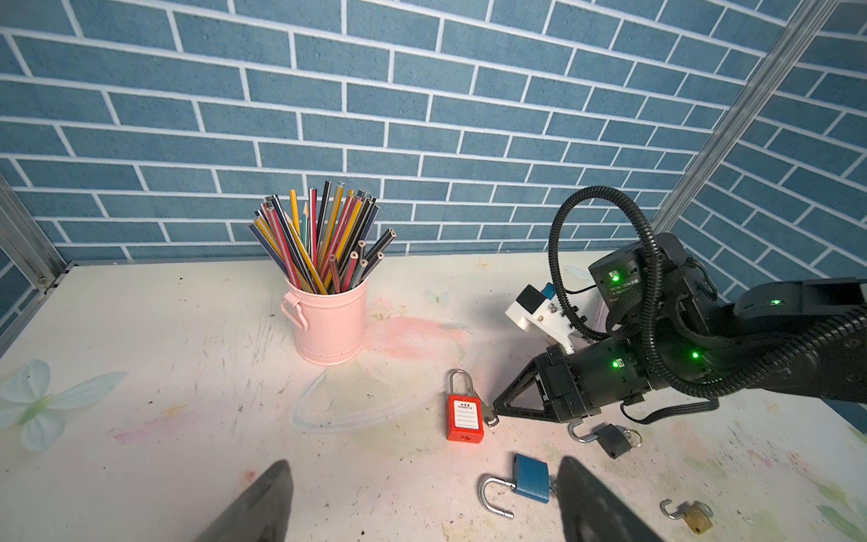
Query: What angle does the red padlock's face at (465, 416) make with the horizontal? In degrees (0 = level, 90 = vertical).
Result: 0 degrees
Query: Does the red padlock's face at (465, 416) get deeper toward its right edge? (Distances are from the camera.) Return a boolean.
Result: true
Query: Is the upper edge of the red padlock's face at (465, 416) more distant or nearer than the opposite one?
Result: more distant
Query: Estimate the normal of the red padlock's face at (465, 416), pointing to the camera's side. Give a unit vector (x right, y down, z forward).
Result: x=0.18, y=-0.78, z=-0.60
